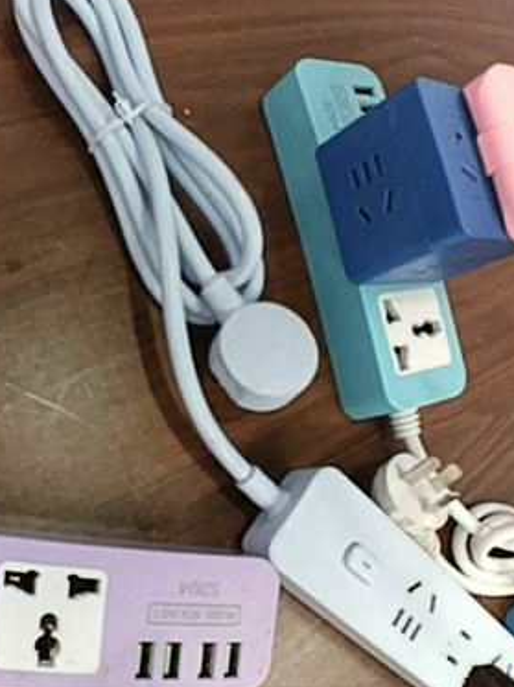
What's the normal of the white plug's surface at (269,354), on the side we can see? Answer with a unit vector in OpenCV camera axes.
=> (0.35, -0.41, -0.84)
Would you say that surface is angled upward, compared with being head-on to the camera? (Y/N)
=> Y
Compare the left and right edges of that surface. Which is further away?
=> The right edge.
